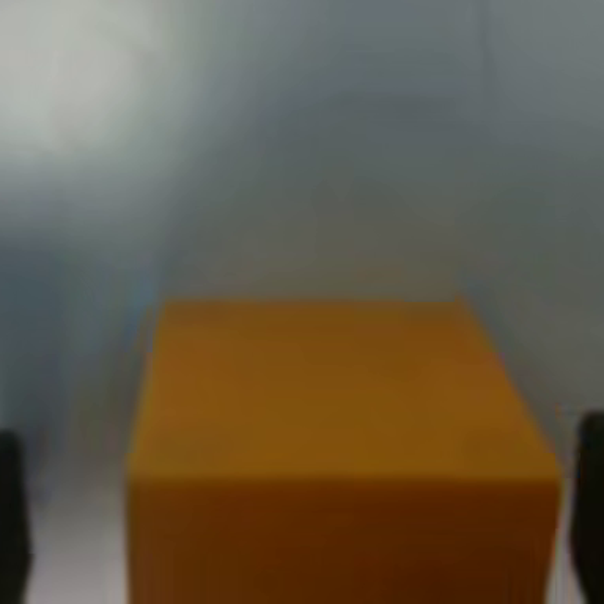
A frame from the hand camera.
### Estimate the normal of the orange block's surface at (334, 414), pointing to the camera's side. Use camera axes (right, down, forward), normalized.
(0.03, -0.90, -0.44)

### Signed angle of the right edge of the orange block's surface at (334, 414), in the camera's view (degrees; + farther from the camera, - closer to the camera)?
5

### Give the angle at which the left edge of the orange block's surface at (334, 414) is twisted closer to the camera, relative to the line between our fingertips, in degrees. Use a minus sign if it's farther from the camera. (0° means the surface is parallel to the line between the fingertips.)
1

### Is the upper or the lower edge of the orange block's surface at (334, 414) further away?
the upper edge

